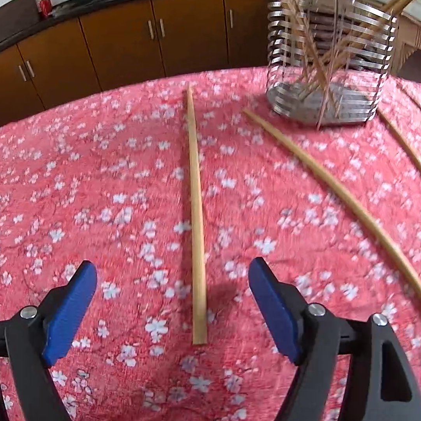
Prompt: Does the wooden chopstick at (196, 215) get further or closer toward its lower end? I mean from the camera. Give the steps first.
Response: Ends: lower (200, 344); upper (189, 85)
Axis, upper to lower (right, down, forward): (0.07, 0.81, -0.58)
Result: closer

